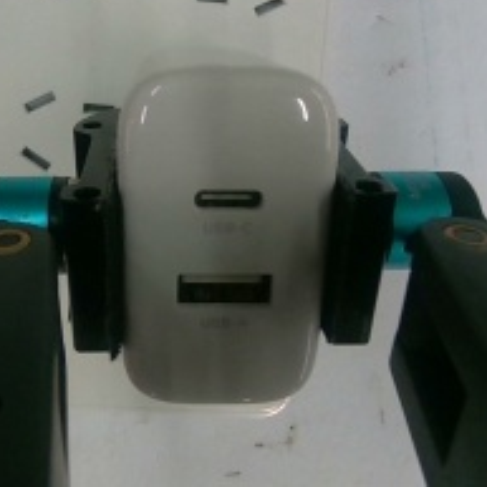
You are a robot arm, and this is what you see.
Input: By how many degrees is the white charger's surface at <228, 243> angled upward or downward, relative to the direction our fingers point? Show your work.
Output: Normal (right, down, forward): [0.13, 0.31, -0.94]
Fingers: [-0.14, -0.41, 0.90]
Result: 6 deg up
